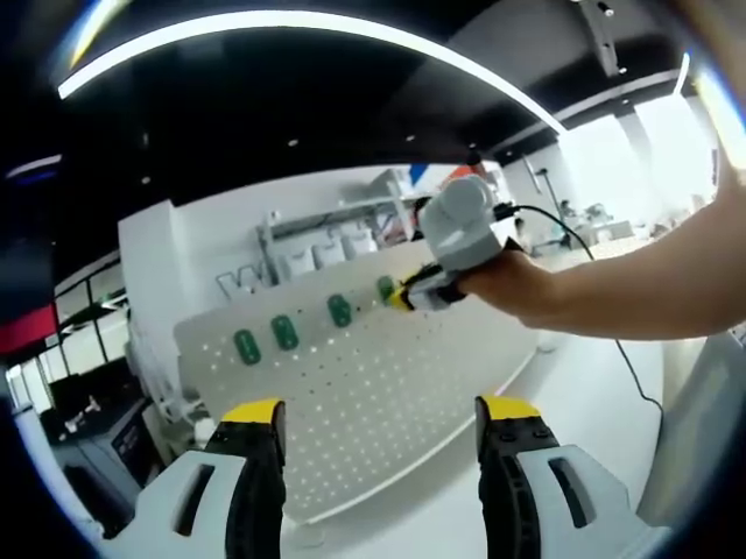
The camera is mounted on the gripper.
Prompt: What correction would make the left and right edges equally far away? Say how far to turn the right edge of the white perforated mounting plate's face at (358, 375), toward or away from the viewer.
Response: Turn it 24° toward the viewer

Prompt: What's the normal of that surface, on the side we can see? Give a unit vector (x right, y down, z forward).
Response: (0.45, -0.12, -0.89)

